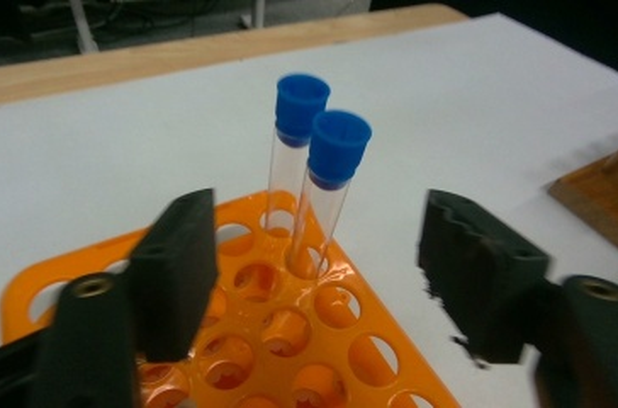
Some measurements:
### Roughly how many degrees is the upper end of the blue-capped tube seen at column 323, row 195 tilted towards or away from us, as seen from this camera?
Towards us by 50°

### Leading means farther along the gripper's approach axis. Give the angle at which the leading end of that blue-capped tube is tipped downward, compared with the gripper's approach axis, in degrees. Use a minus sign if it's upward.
57

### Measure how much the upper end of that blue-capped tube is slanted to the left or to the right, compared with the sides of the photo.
To the right by 16°

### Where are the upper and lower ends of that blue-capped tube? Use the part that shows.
column 347, row 112 and column 300, row 277

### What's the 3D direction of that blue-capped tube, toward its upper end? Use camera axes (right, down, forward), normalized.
(0.16, -0.64, -0.75)

